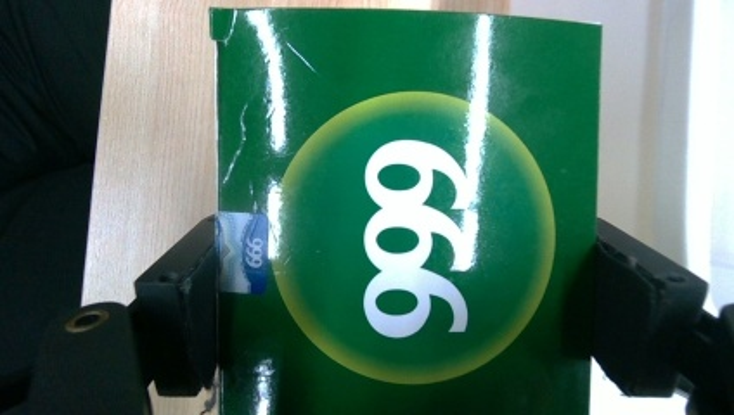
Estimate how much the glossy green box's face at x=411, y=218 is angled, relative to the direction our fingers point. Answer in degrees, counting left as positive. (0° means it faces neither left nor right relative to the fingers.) -2
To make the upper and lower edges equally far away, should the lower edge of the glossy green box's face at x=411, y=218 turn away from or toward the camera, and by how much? turn it 6° toward the camera
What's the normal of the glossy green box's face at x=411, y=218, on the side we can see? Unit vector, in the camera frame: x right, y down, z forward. x=0.04, y=0.08, z=-1.00
